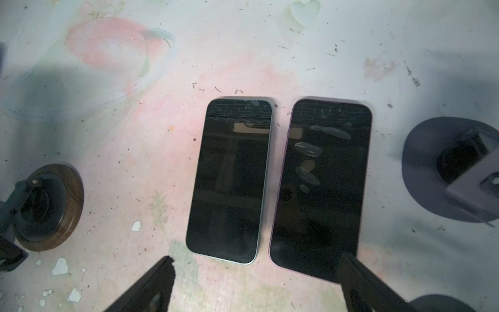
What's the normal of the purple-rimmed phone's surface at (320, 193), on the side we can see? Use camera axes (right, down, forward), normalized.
x=-0.20, y=-0.20, z=-0.96

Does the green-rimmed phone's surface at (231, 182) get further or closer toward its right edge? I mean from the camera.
closer

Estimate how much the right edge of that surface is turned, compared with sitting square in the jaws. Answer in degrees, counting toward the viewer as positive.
11

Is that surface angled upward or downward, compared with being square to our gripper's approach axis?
up

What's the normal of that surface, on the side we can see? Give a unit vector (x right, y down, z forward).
x=-0.19, y=-0.20, z=-0.96

